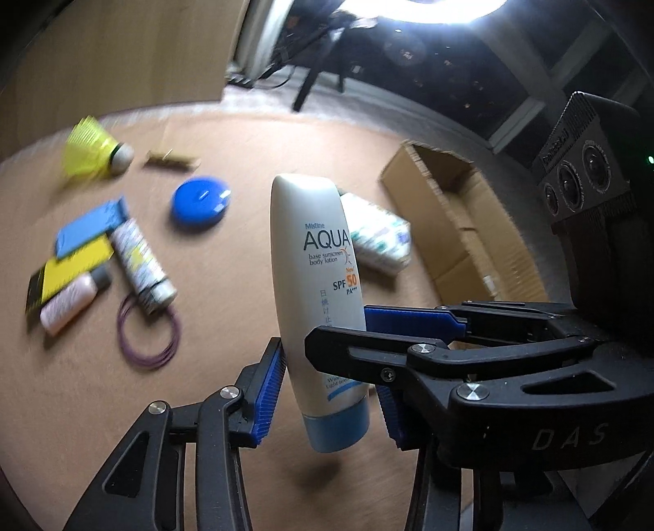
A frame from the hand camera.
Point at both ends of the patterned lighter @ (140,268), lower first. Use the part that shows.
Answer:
(164,310) and (120,224)
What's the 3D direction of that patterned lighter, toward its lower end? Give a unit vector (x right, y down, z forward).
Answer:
[0.68, 0.72, -0.14]
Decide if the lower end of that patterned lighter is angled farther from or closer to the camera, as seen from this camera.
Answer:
Closer.
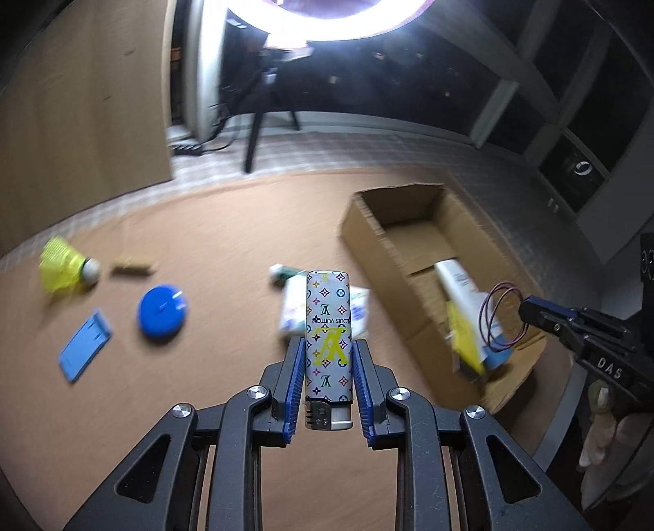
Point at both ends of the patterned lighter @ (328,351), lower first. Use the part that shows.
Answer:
(330,430) and (326,271)
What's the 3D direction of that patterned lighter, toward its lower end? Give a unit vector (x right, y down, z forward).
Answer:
[0.02, 0.91, -0.42]
